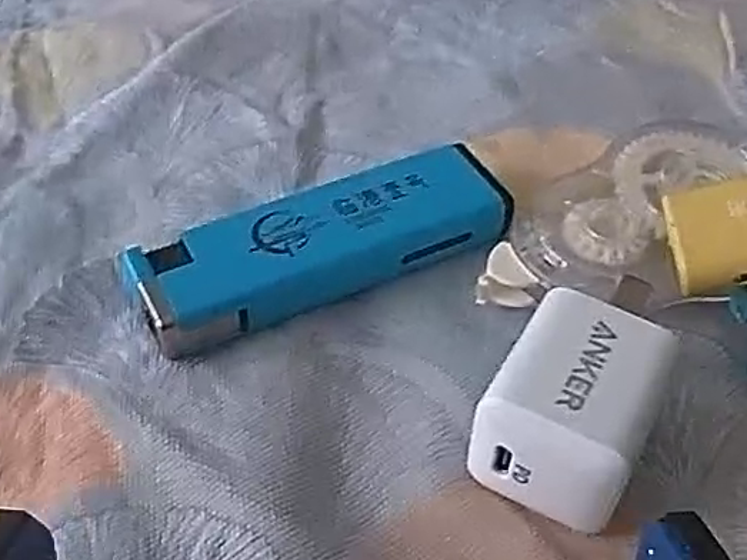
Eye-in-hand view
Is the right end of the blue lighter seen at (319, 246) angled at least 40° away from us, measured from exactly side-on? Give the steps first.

Ends: right (503, 177); left (135, 318)
Axis, left to right (right, down, forward): [0.86, -0.35, 0.36]
Result: No.

